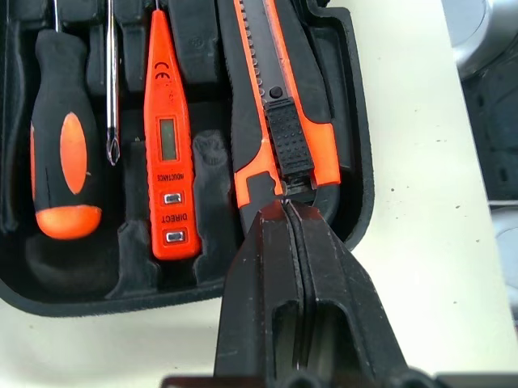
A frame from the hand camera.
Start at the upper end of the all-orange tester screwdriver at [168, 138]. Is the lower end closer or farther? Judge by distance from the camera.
Closer

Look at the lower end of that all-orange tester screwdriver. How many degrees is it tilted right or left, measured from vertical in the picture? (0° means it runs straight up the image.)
4 deg right

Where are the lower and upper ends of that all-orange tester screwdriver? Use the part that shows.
[177, 259] and [158, 0]

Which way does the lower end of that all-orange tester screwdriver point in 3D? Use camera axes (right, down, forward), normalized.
x=0.13, y=0.97, z=-0.22

